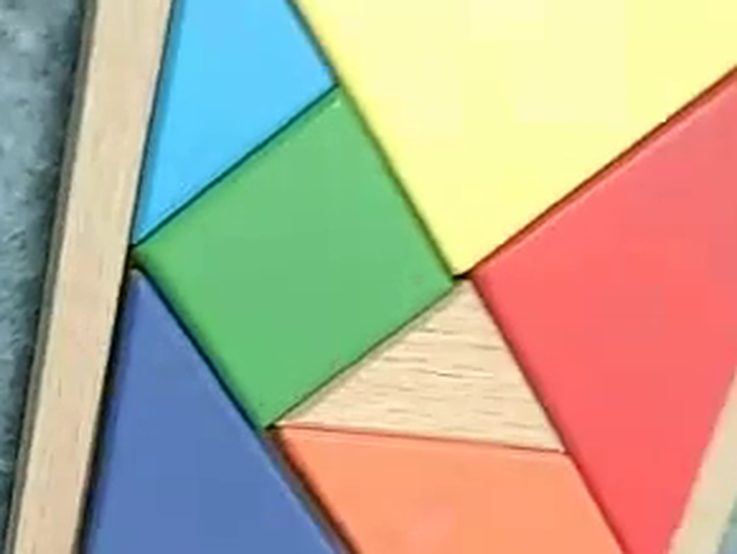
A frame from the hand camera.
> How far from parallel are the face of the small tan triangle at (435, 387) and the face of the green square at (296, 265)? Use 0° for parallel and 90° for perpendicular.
0 degrees
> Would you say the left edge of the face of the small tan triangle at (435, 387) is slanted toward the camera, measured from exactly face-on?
Yes
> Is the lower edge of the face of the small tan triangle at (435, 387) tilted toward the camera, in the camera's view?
No
